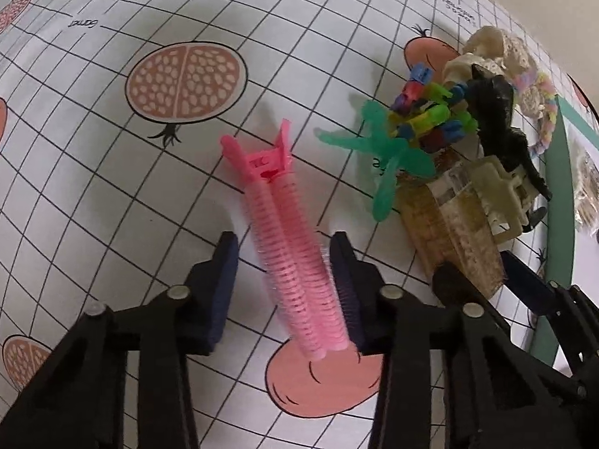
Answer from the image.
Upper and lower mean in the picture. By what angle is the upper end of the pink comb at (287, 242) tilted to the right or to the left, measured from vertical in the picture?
left by 19°
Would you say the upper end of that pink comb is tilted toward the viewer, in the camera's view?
yes
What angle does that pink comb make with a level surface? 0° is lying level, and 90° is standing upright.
6°
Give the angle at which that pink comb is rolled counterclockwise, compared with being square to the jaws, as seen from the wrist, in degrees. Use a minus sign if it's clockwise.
20
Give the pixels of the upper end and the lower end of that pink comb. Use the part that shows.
(249, 127) and (327, 356)
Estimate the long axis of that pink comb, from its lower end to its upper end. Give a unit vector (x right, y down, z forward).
(-0.31, -0.95, -0.09)
